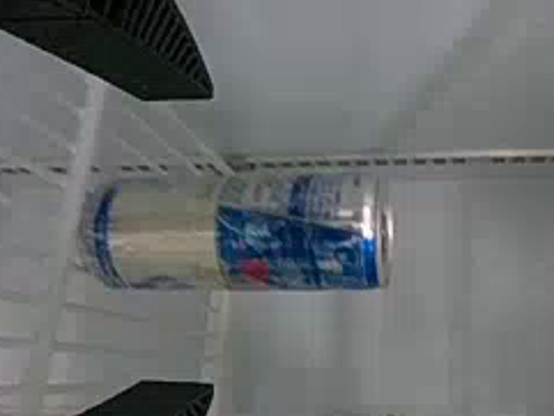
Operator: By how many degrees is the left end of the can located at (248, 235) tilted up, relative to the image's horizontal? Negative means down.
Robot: -2
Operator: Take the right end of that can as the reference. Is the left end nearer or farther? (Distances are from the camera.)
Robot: Farther.
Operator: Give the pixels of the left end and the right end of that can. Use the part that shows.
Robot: (81, 242) and (392, 229)
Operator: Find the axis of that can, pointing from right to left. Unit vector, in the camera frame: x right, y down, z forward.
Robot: (-0.95, 0.05, 0.31)
